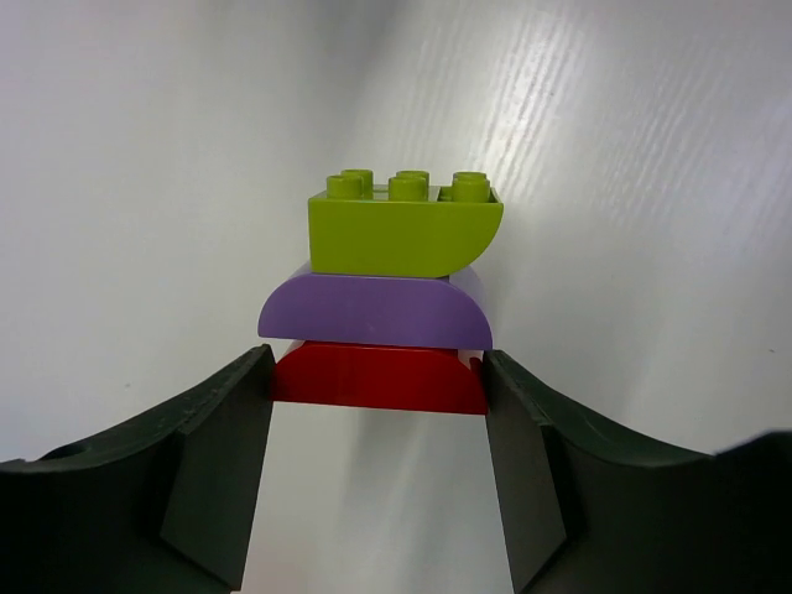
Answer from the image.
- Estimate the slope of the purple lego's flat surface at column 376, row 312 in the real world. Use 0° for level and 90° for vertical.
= 13 degrees
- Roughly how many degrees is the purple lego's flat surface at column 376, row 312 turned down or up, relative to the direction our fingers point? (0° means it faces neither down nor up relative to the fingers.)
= Up by 31 degrees
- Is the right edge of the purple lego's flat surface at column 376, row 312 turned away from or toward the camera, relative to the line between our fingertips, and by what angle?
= Toward by 6 degrees
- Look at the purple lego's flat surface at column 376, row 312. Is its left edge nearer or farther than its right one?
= Farther
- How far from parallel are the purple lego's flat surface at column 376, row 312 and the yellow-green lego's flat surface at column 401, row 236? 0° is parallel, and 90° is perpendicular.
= 3 degrees
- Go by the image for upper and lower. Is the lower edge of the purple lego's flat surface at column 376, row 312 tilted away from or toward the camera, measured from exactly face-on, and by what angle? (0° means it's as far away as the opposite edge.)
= Away by 21 degrees
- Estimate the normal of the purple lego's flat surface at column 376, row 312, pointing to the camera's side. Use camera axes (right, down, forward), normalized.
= x=-0.12, y=0.33, z=-0.94
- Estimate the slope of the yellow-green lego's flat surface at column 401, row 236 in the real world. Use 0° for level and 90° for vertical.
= 15 degrees
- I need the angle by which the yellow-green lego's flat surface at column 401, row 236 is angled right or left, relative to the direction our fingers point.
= Left by 8 degrees
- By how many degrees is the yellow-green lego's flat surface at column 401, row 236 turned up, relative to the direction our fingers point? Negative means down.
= 28
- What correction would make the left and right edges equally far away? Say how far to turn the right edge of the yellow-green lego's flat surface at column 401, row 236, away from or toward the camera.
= Turn it away from the camera by 7 degrees
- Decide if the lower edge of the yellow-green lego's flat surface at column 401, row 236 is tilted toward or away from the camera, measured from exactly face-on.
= Away
